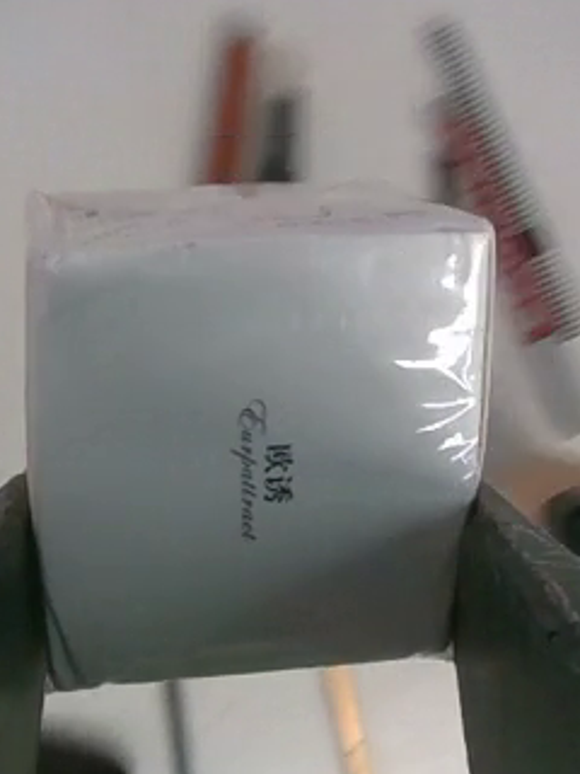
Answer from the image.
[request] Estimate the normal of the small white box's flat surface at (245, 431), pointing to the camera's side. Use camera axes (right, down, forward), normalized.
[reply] x=0.14, y=0.29, z=-0.95
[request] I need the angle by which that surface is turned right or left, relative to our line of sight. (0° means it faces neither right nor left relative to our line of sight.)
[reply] right by 6 degrees
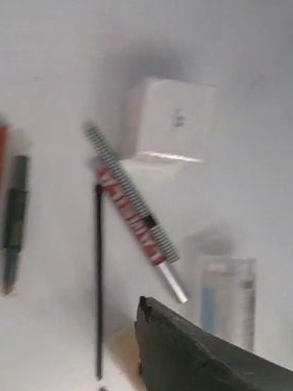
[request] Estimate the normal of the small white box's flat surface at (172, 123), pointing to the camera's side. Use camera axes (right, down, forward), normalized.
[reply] x=0.33, y=-0.04, z=-0.94
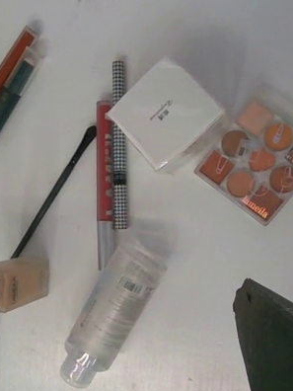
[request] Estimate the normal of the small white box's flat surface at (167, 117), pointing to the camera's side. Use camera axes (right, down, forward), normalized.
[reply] x=-0.24, y=-0.04, z=-0.97
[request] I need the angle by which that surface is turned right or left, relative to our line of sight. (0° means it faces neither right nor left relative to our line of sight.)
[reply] left by 12 degrees
